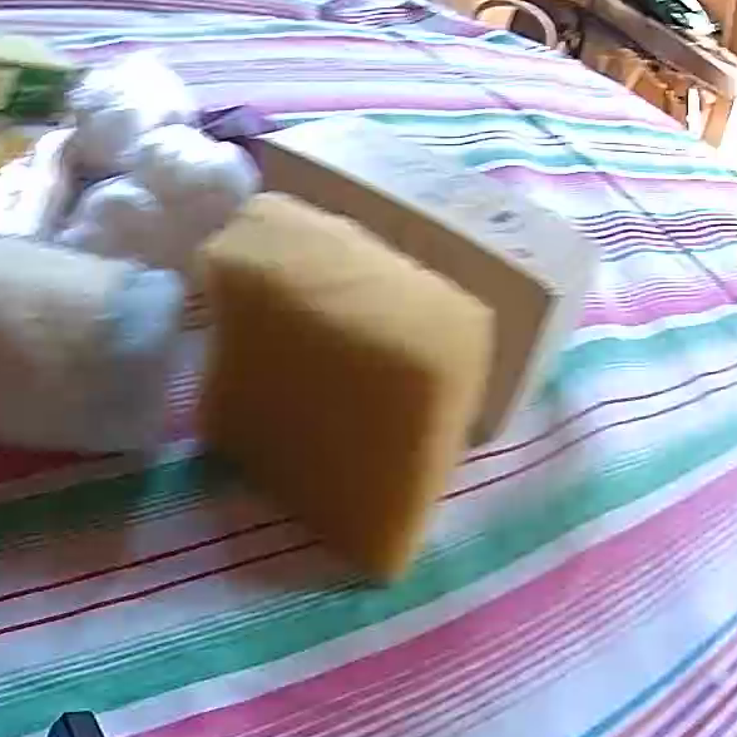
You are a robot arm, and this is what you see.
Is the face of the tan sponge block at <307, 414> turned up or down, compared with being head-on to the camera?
Down.
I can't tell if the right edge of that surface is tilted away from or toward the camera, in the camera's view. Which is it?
Toward.
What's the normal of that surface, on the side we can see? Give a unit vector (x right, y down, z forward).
x=-0.44, y=0.37, z=-0.81
